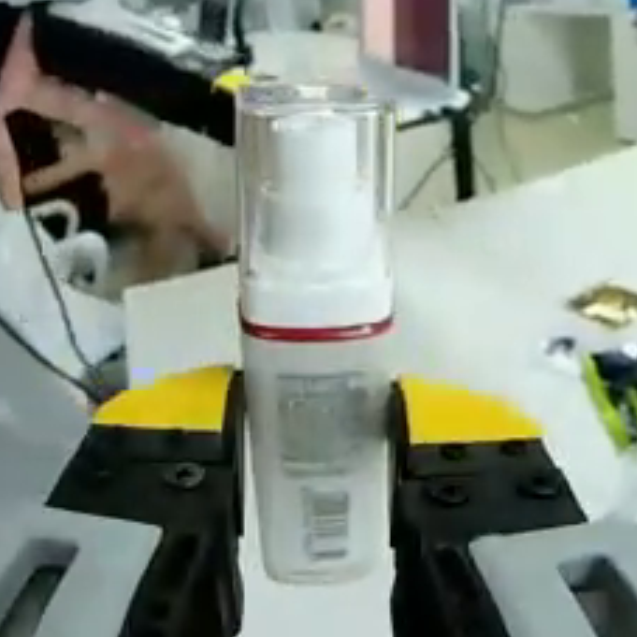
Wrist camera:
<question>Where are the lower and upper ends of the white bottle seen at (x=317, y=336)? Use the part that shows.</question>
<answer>(x=320, y=582) and (x=315, y=84)</answer>
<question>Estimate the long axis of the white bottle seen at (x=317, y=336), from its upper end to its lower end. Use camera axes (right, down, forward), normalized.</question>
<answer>x=0.01, y=0.89, z=0.46</answer>
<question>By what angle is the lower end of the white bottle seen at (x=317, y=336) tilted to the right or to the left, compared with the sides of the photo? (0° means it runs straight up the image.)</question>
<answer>right by 1°</answer>
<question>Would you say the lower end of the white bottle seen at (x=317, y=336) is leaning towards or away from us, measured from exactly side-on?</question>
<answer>away</answer>
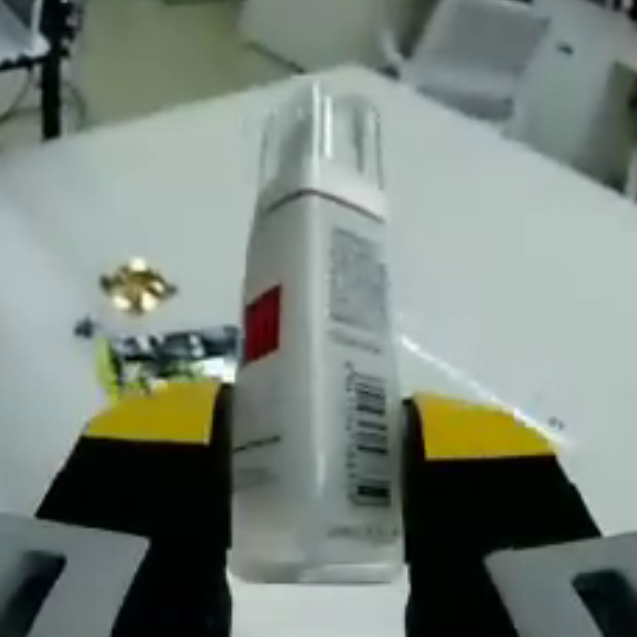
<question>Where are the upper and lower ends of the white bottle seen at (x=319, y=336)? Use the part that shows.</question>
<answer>(x=324, y=85) and (x=315, y=584)</answer>
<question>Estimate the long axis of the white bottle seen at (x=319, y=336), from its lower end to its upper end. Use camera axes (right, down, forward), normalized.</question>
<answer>x=0.02, y=-0.88, z=0.47</answer>
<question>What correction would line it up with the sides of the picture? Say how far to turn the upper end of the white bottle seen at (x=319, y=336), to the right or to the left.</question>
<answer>turn it left by 1°</answer>
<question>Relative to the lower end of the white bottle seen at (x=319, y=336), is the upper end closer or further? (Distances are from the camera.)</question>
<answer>further</answer>
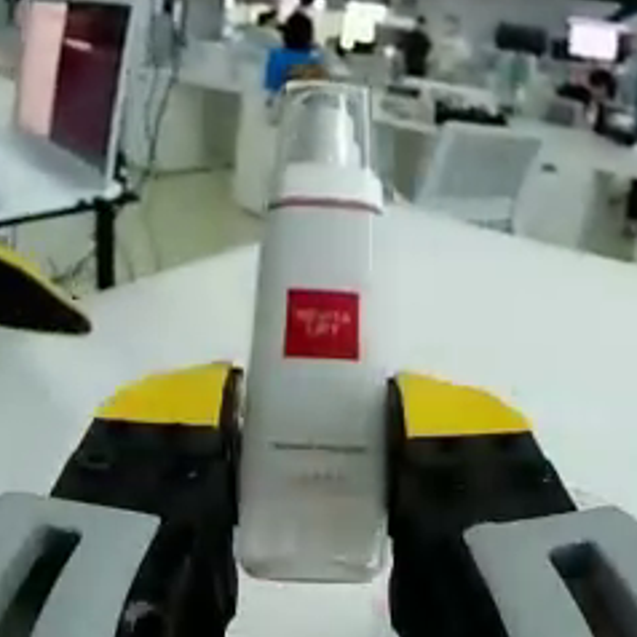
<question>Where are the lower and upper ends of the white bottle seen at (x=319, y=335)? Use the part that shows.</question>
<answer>(x=314, y=581) and (x=323, y=84)</answer>
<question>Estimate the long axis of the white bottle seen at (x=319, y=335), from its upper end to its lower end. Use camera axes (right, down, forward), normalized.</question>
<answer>x=-0.02, y=0.94, z=-0.34</answer>
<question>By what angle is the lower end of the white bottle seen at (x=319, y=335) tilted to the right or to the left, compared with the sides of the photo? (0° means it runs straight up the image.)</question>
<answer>left by 1°</answer>
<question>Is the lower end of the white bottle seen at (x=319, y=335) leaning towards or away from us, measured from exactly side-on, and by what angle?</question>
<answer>towards by 23°</answer>
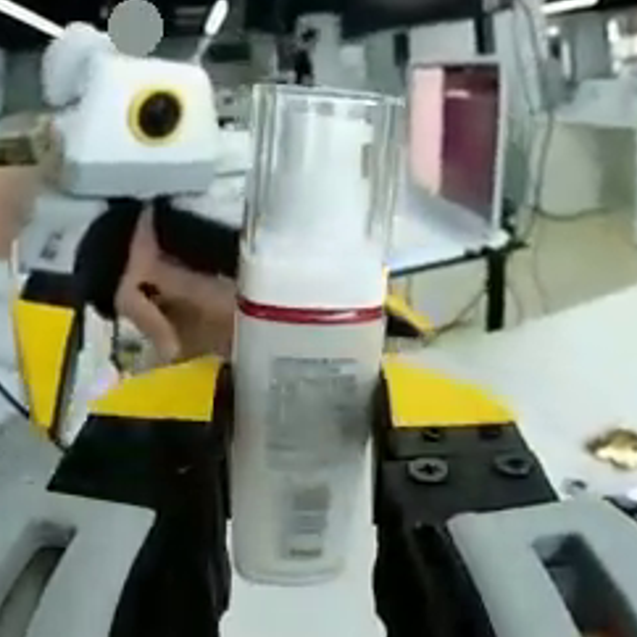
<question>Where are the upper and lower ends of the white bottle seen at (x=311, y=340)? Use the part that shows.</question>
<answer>(x=326, y=89) and (x=294, y=585)</answer>
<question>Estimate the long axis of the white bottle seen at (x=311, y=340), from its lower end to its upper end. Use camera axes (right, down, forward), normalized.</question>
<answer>x=0.06, y=-0.95, z=-0.29</answer>
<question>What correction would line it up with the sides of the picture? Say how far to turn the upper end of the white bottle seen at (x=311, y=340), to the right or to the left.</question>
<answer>turn it left by 4°</answer>
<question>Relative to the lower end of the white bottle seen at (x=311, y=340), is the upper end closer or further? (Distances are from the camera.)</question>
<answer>closer</answer>
